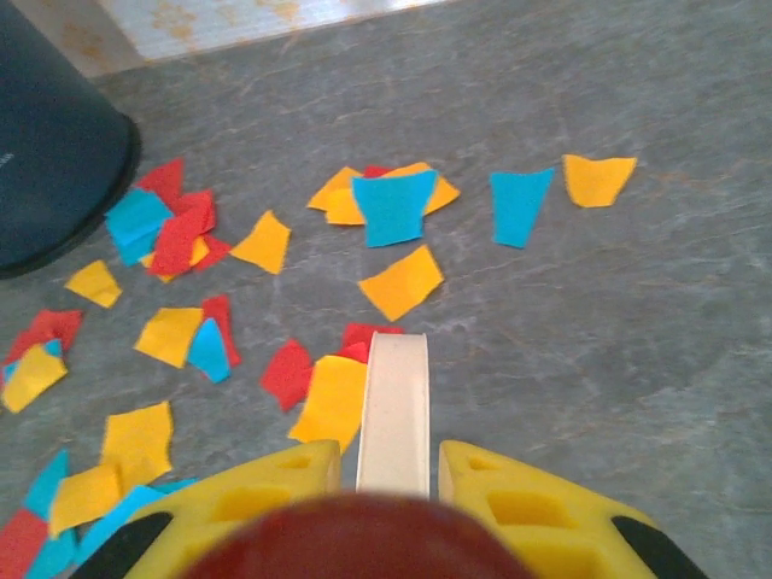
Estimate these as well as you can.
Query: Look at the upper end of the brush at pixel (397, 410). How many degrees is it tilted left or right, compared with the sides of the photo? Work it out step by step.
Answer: Ends: upper (399, 333); lower (394, 494)
Result: 2° right
